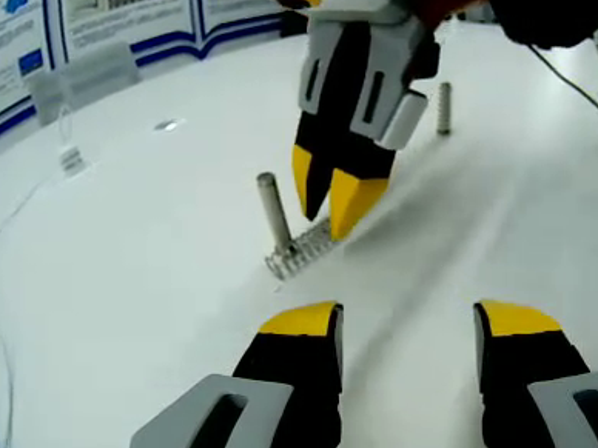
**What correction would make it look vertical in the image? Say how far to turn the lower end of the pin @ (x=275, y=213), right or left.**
turn it left by 17 deg

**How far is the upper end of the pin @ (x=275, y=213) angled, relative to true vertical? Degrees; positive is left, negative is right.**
0

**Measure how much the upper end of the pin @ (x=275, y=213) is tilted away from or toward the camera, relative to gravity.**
toward by 1 deg

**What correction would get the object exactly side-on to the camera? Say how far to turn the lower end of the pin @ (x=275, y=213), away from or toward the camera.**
turn it toward the camera by 37 deg

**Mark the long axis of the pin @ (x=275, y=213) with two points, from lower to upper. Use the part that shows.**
(x=287, y=254) and (x=263, y=172)

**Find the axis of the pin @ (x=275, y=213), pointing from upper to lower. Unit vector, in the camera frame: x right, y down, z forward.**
[0.19, 0.75, 0.63]

